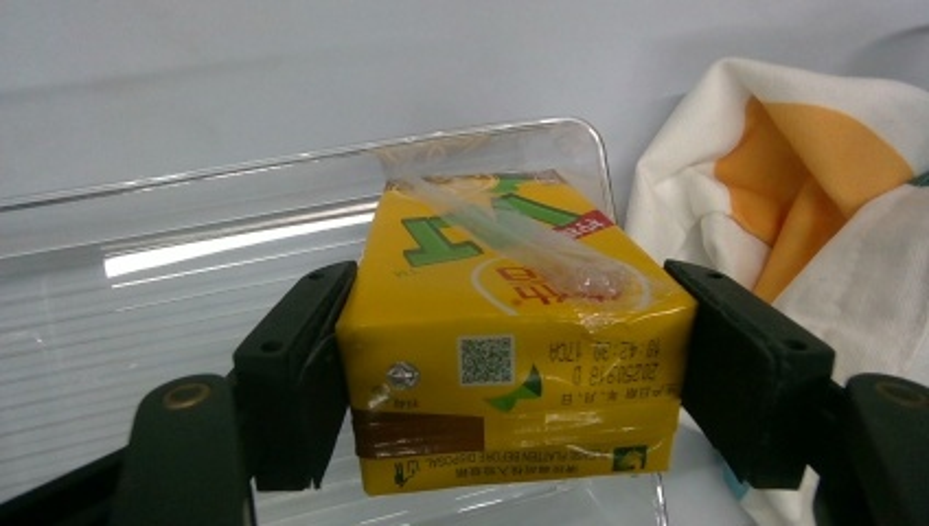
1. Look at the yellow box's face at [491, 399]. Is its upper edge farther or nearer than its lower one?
Nearer
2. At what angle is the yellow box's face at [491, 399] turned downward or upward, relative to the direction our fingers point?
Down by 1°
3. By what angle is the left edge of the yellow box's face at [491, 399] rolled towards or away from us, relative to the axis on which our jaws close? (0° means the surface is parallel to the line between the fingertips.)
Towards by 2°
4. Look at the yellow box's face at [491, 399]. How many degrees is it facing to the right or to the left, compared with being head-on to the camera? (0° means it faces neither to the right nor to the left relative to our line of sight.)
Right by 6°
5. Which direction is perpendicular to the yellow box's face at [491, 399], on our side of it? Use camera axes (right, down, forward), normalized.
(0.03, 0.32, -0.95)
